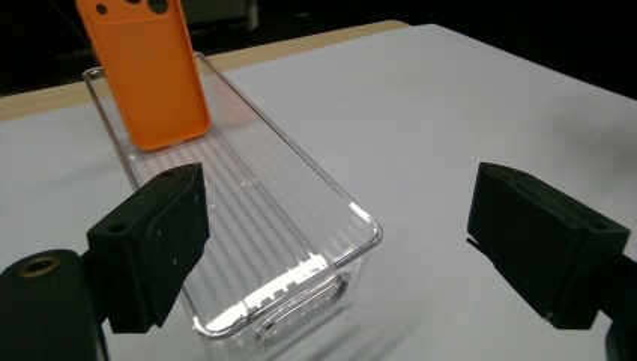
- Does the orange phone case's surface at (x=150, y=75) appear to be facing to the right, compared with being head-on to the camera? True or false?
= True
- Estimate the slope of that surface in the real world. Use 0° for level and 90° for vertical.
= 67 deg
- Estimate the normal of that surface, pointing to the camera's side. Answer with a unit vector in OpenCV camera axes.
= (0.56, 0.28, -0.78)
